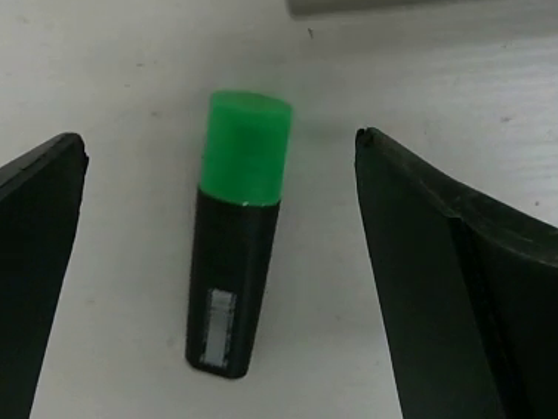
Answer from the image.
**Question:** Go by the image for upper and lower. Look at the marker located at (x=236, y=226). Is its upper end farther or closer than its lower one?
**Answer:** Closer

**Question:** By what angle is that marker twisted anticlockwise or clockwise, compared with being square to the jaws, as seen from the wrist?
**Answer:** 9° clockwise

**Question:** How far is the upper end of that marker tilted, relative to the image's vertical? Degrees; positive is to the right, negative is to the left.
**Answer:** 8

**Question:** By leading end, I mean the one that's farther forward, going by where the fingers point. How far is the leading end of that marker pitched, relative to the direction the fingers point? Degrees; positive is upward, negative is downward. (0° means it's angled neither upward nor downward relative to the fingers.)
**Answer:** 58

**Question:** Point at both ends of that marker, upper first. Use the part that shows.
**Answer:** (x=254, y=93) and (x=215, y=375)

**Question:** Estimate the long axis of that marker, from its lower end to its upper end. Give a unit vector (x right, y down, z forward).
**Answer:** (0.15, -0.85, -0.51)

